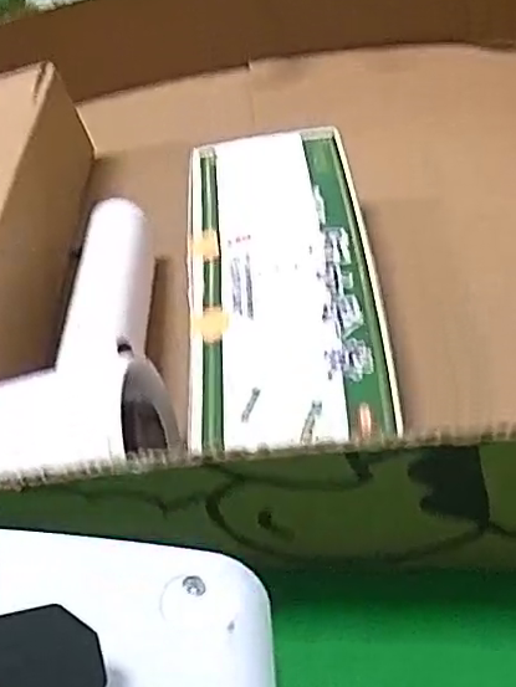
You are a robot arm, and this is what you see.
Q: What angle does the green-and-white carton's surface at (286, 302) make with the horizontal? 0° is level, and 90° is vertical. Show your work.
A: Normal (right, down, forward): [-0.19, -0.67, -0.72]
Up: [-0.20, -0.87, -0.45]
Result: 19 degrees.
